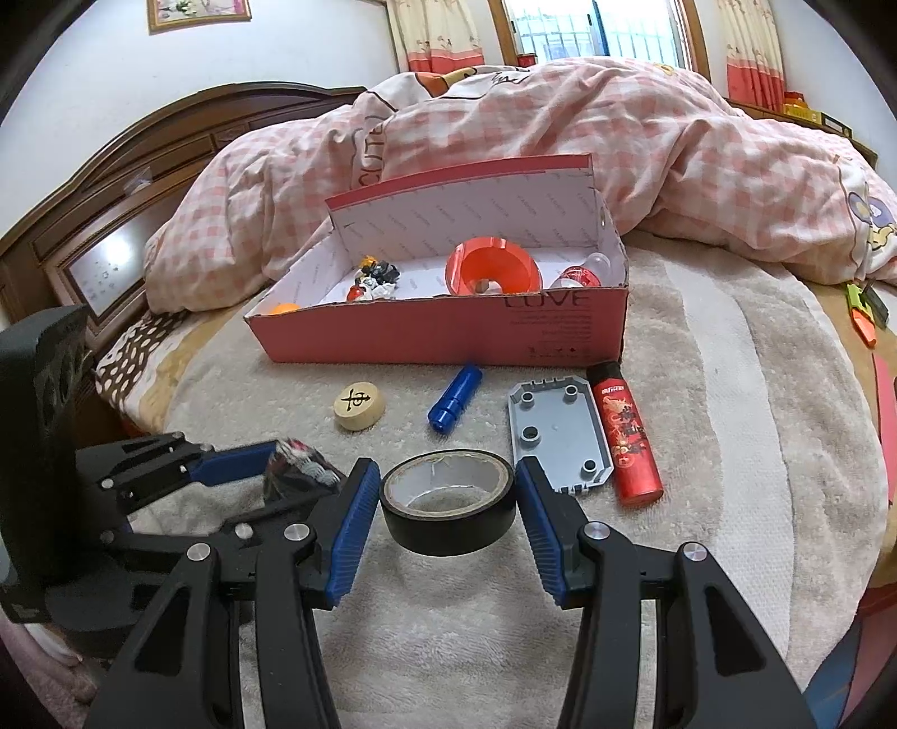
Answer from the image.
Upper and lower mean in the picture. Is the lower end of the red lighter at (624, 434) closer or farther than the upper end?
closer

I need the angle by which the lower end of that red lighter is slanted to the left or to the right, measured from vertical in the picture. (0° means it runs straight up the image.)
15 degrees to the right

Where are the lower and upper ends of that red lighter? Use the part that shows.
(642, 506) and (602, 362)

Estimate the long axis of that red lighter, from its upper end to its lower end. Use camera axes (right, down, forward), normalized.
(-0.07, 0.69, -0.72)

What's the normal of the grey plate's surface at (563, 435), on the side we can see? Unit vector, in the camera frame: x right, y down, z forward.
(-0.22, -0.73, -0.64)

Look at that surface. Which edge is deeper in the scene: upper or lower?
the upper edge

